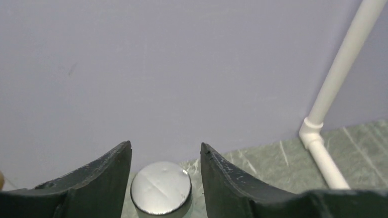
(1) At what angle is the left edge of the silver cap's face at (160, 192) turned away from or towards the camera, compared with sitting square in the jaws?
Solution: away from the camera by 4 degrees
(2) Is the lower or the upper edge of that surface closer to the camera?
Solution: the lower edge
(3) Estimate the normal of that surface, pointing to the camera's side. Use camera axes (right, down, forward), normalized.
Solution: [-0.01, -0.77, -0.63]
